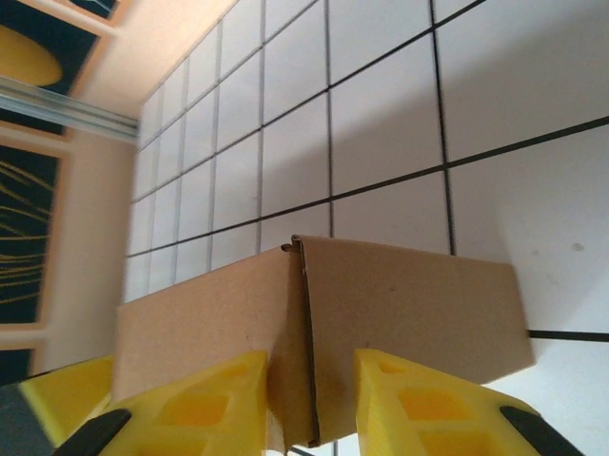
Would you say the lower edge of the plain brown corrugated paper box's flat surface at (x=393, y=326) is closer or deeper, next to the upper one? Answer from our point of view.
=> Closer
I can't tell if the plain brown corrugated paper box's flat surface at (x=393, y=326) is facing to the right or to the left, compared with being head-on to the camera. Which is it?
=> Right
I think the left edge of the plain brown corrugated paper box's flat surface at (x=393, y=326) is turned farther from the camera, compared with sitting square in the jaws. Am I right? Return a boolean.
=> False
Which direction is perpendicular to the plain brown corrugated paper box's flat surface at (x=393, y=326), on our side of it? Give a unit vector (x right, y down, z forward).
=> [0.66, -0.25, -0.70]
